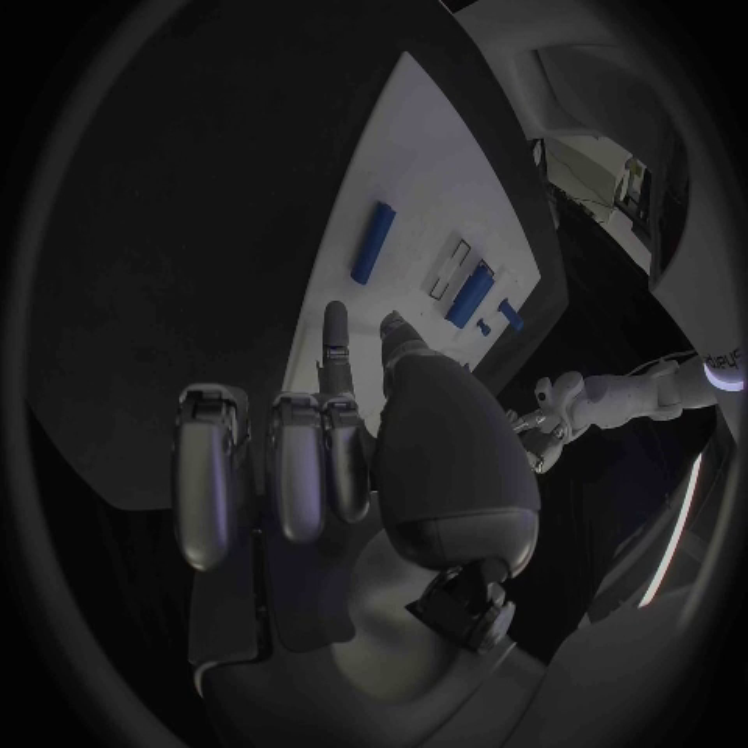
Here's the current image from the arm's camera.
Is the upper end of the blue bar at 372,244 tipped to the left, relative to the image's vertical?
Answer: No.
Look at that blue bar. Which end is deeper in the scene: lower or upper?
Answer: Lower.
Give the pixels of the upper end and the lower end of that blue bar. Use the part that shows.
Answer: 388,205 and 357,282
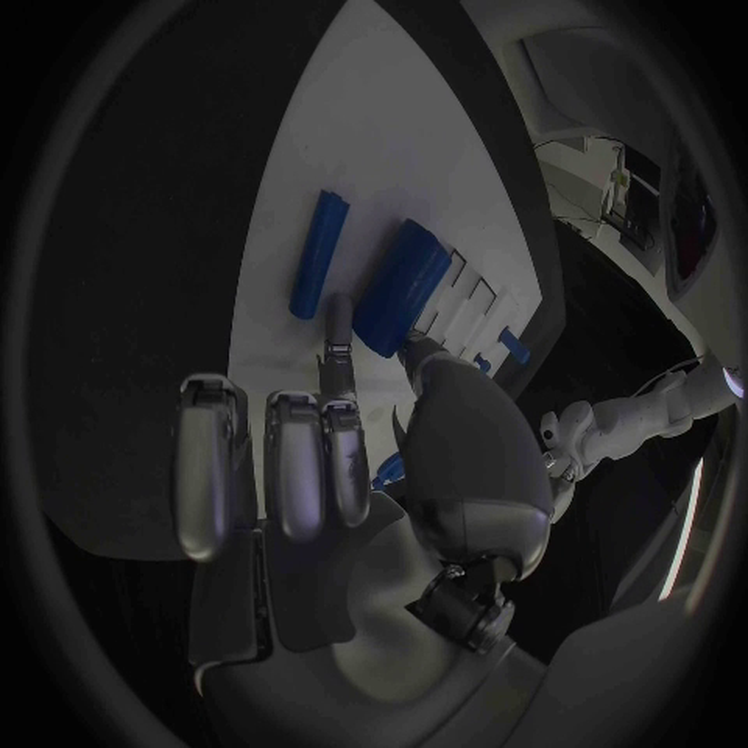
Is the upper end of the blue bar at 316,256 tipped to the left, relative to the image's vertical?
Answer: No.
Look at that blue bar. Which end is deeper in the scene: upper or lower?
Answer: Lower.
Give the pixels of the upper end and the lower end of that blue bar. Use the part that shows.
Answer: 336,194 and 300,318
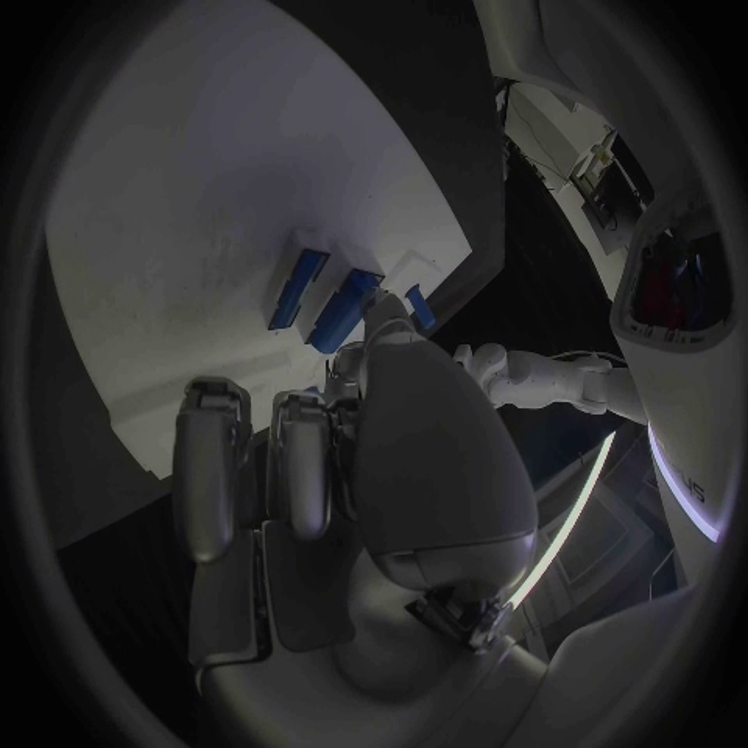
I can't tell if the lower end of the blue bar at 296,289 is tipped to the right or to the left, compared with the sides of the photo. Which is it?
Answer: Left.
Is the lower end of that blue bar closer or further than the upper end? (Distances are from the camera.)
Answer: Further.
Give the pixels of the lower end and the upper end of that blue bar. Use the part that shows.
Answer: 275,333 and 318,246
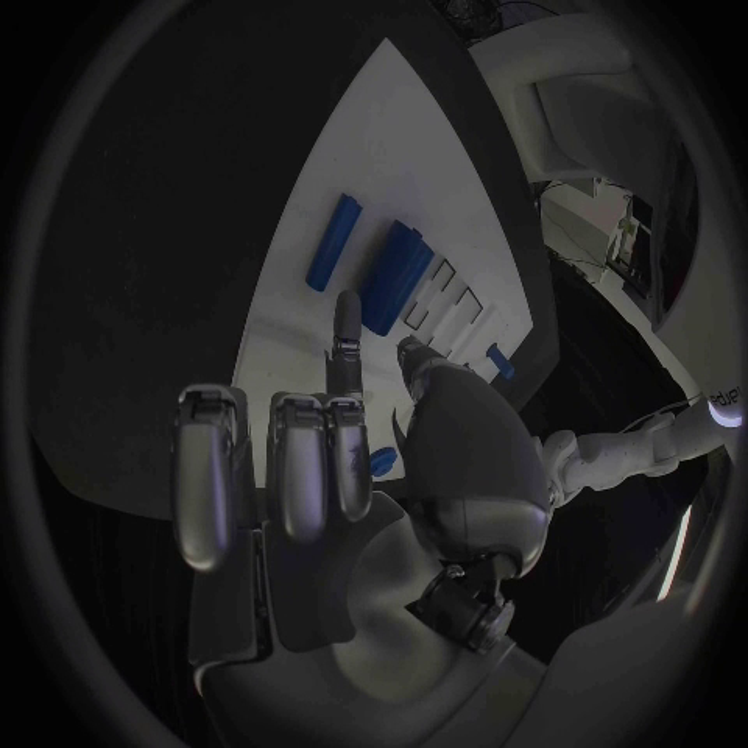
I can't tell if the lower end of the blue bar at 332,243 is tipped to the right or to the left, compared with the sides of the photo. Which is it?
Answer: Left.
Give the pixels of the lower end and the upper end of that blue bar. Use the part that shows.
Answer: 313,288 and 353,199
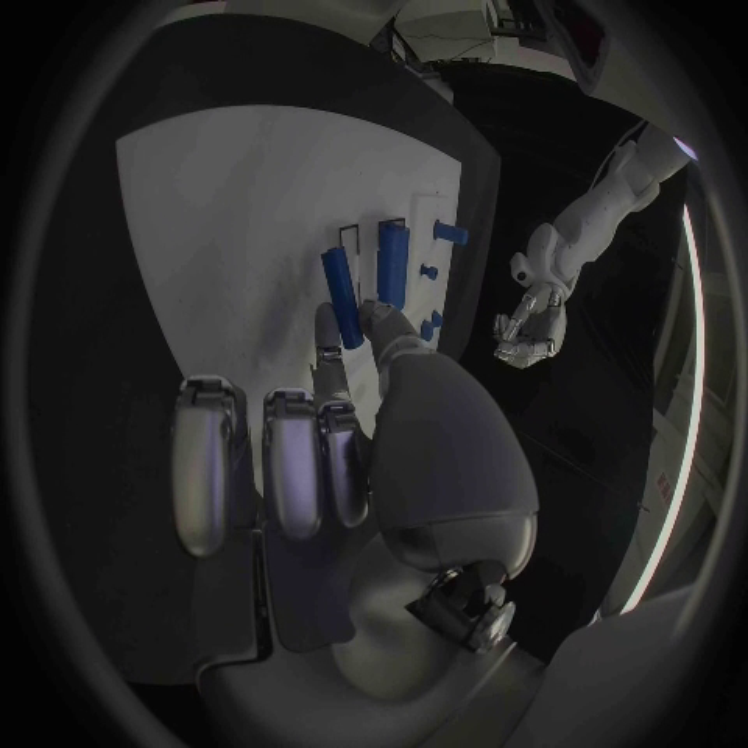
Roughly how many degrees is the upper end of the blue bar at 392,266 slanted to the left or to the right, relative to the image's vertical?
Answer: 3° right.
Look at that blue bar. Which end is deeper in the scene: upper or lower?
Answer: Lower.
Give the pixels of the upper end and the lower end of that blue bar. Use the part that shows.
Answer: 394,223 and 390,308
